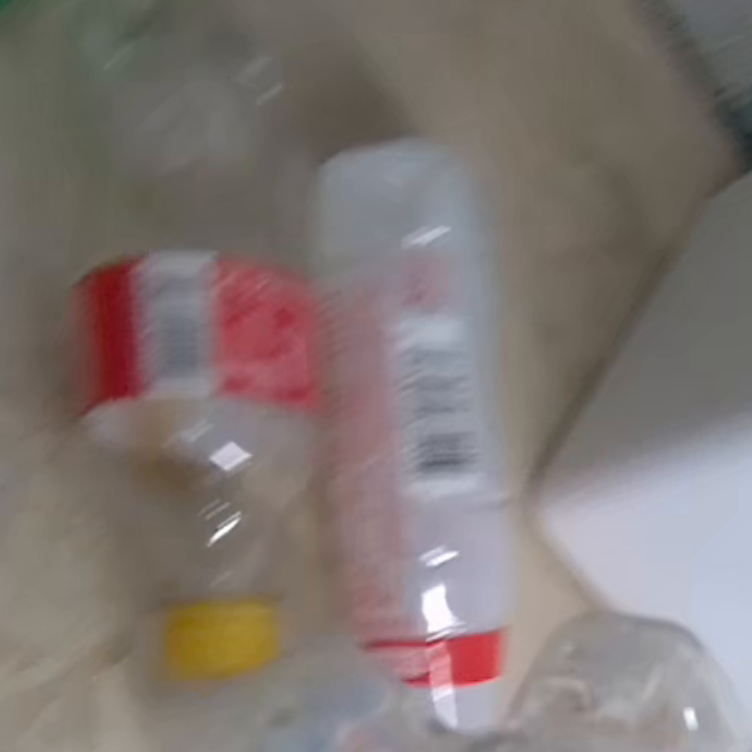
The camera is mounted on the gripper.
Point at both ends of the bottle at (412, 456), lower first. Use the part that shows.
(436, 733) and (385, 141)

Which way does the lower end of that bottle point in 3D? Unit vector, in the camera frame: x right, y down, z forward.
[0.07, 0.99, -0.12]

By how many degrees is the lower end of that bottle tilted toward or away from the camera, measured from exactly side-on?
toward by 3°

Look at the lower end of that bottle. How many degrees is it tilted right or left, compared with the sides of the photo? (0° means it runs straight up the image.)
right by 5°

